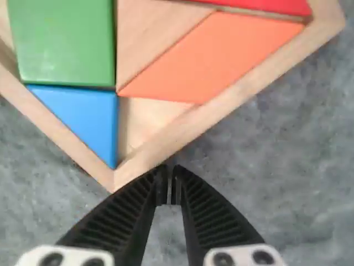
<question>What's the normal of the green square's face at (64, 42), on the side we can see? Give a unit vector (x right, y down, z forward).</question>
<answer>(0.02, 0.33, -0.95)</answer>
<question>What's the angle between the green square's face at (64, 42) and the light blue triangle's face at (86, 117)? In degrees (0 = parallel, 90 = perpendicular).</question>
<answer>3°.</answer>
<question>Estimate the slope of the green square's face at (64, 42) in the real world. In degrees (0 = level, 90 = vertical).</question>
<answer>1°.</answer>
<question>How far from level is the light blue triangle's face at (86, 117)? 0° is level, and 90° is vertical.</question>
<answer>3°.</answer>
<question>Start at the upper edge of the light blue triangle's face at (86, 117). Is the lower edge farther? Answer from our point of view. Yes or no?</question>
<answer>Yes.</answer>
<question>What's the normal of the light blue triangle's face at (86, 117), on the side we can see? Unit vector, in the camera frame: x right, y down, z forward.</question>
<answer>(0.01, 0.37, -0.93)</answer>
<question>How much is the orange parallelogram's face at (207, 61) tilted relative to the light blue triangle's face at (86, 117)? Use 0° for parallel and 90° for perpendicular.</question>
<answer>3°.</answer>
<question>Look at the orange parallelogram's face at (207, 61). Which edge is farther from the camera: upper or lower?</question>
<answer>Lower.</answer>
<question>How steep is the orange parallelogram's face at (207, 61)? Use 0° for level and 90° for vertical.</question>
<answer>5°.</answer>
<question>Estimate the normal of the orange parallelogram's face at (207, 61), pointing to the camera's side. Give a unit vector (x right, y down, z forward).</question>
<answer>(0.05, 0.40, -0.91)</answer>
